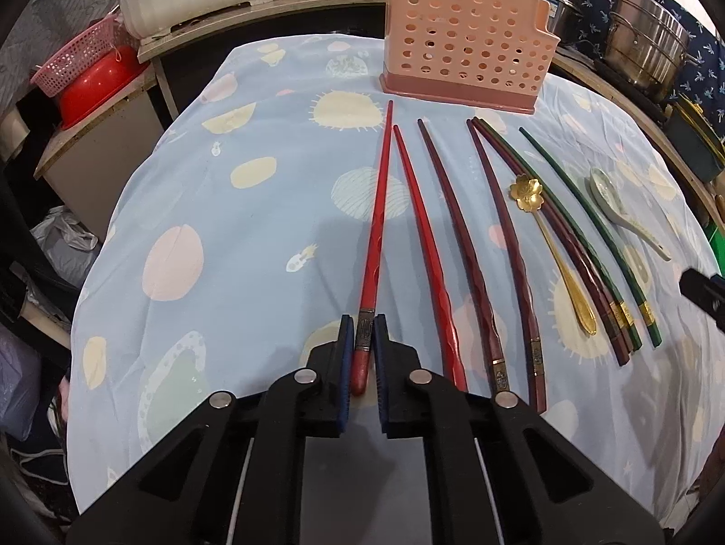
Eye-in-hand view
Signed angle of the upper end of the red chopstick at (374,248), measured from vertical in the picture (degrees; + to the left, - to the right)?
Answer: -7
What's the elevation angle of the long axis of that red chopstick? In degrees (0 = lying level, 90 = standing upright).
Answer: 0°
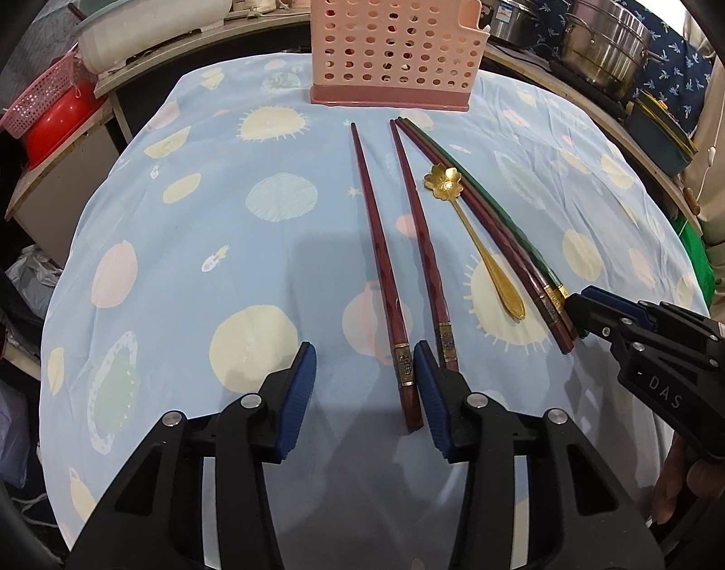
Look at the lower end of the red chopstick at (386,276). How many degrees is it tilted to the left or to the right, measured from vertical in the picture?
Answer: 12° right
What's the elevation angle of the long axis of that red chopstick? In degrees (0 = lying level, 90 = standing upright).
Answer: 2°
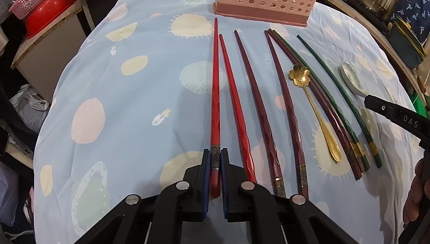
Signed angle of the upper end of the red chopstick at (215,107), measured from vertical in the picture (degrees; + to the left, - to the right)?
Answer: 0
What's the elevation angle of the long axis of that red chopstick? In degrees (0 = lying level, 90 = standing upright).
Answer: 2°
